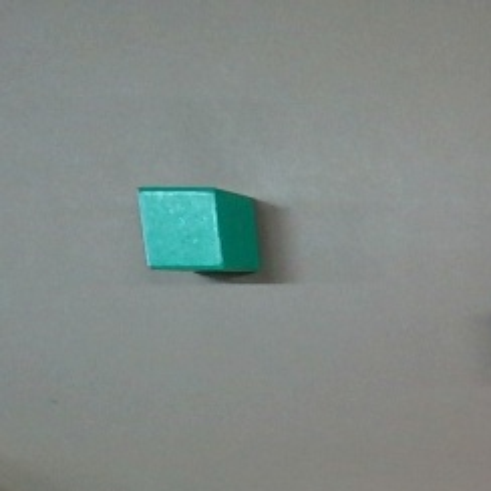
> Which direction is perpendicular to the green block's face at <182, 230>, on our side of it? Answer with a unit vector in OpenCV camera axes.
[-0.42, -0.02, -0.91]
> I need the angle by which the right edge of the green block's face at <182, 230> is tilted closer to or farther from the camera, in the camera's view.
closer by 28 degrees
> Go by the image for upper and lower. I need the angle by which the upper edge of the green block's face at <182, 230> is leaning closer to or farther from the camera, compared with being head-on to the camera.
farther by 1 degree
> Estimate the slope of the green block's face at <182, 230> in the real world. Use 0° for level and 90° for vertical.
2 degrees
